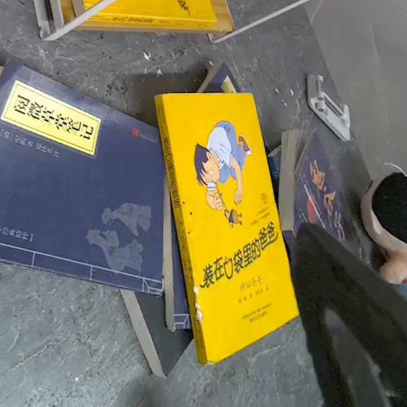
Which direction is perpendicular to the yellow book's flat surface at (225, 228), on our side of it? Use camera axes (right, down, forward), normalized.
[0.75, -0.06, -0.65]
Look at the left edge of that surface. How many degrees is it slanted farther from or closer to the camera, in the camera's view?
Closer to the camera by 51 degrees
